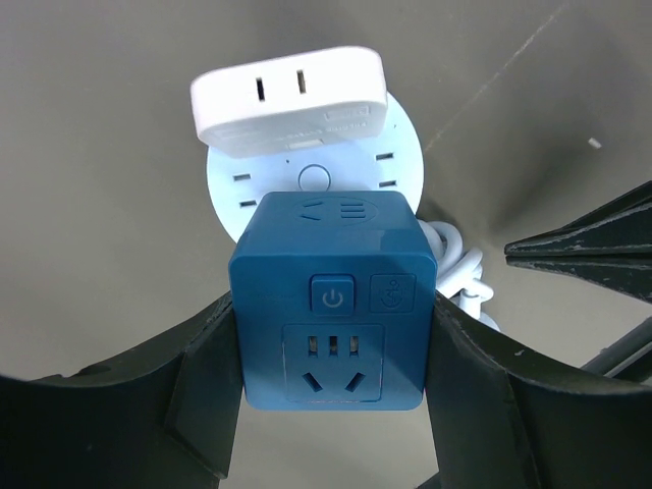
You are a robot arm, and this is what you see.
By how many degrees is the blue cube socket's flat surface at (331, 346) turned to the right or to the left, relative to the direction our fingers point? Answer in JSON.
{"direction": "none", "degrees": 0}
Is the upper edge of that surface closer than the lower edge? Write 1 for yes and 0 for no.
1
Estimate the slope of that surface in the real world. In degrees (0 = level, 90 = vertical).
2°.
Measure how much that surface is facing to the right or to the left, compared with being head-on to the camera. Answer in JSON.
{"direction": "left", "degrees": 1}
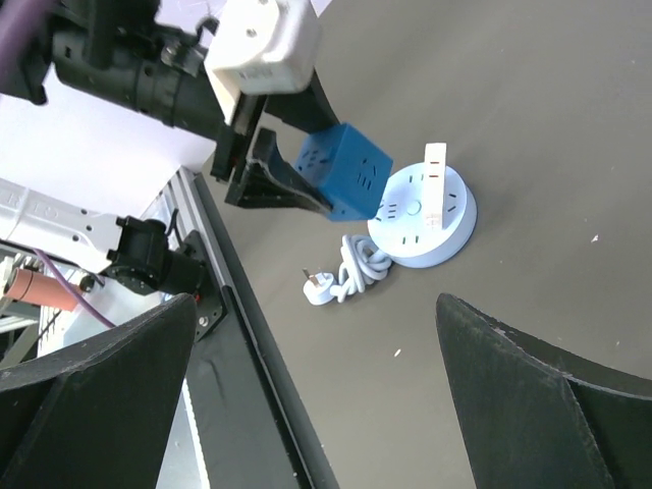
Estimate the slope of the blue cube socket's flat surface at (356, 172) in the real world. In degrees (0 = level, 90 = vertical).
79°.
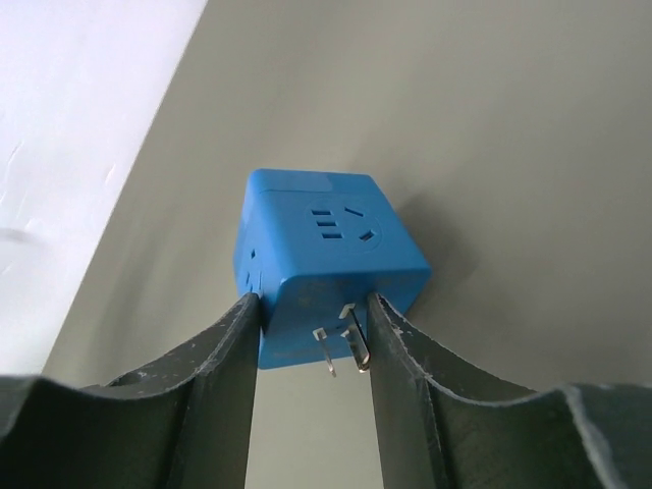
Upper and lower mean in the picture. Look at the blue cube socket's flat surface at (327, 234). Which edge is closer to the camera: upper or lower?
Lower.
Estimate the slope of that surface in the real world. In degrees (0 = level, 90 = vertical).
64°.
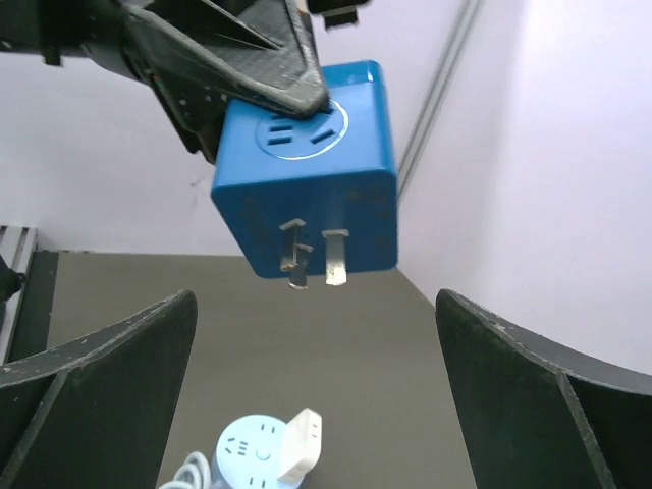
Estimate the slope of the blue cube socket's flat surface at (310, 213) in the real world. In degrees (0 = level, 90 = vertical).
67°.
